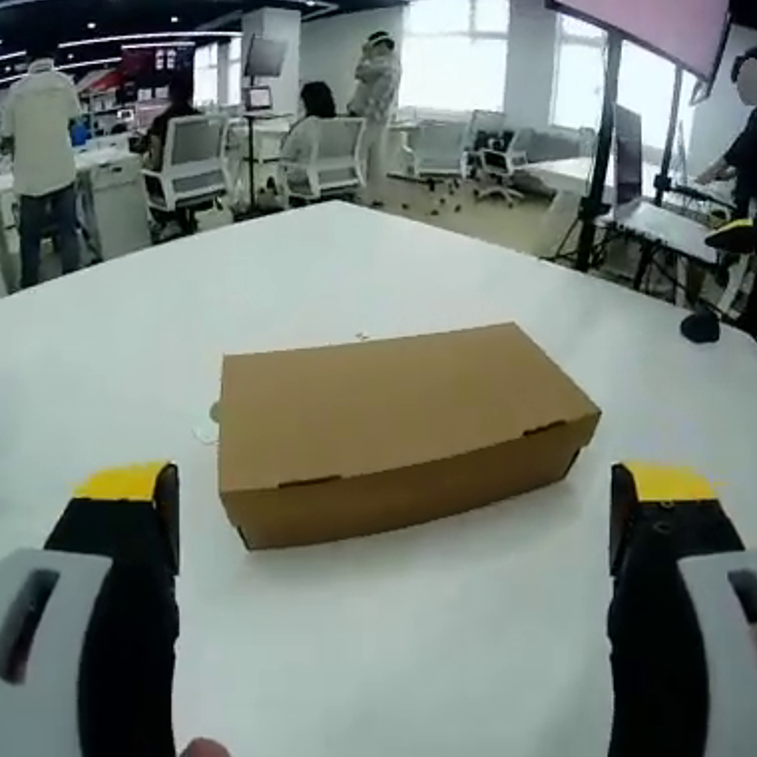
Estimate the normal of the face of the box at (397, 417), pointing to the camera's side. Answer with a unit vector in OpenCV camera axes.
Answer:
(0.03, -0.78, -0.62)
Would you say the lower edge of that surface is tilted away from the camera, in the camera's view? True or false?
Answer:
false
